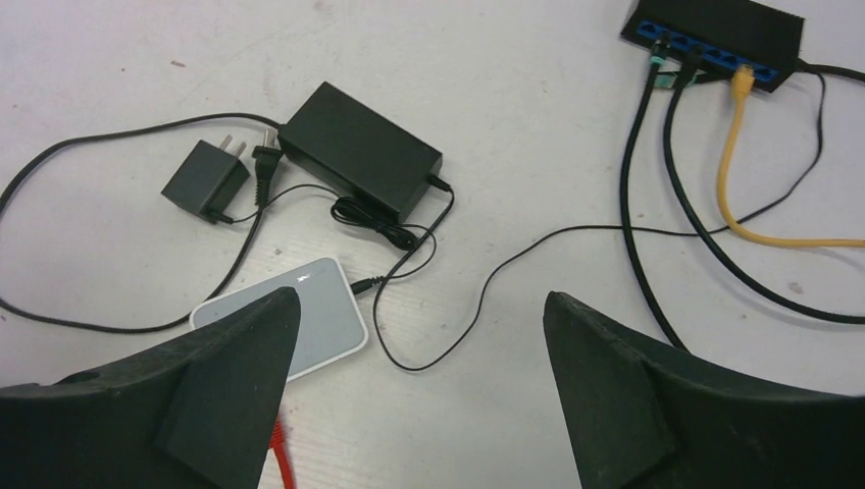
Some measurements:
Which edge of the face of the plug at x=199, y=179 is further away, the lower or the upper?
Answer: upper
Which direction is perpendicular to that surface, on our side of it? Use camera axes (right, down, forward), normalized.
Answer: [0.00, -0.31, -0.95]
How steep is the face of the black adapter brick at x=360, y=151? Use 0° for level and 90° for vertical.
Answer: 1°
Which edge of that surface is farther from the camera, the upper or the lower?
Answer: upper
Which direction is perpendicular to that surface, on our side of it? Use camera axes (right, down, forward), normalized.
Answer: [0.08, -0.27, -0.96]
